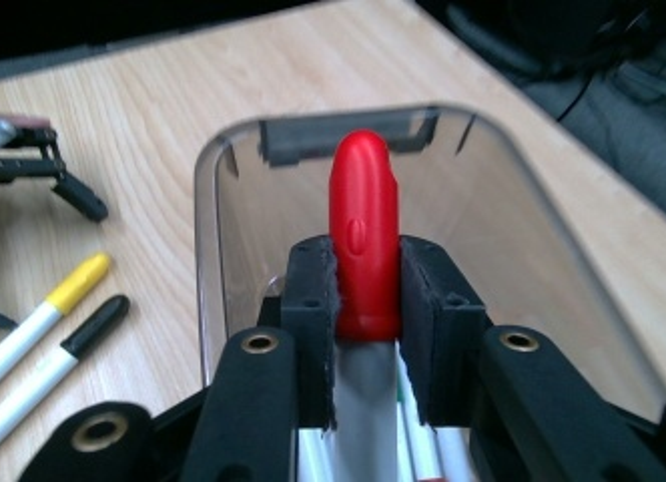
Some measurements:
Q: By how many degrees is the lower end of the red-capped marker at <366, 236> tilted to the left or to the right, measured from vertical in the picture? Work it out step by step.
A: Ends: lower <370, 340>; upper <362, 131>
Result: 2 deg right.
